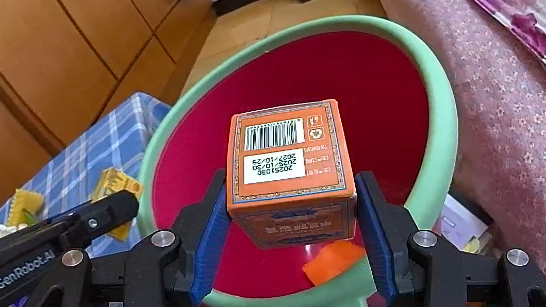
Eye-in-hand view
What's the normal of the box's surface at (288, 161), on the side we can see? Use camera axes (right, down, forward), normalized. x=-0.19, y=-0.50, z=-0.84
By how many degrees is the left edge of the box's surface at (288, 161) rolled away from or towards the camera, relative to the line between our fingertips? away by 8°
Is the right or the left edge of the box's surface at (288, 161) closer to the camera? right
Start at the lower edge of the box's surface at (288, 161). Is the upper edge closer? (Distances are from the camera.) no
